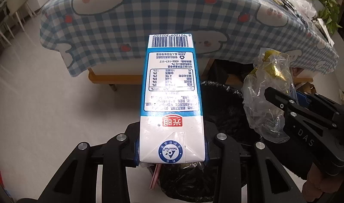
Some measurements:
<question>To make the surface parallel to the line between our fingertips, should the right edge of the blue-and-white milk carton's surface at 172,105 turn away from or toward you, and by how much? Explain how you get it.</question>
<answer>Normal (right, down, forward): [0.02, -0.34, -0.94]
Line between the fingertips: [1.00, 0.00, 0.02]
Result: 0 degrees</answer>
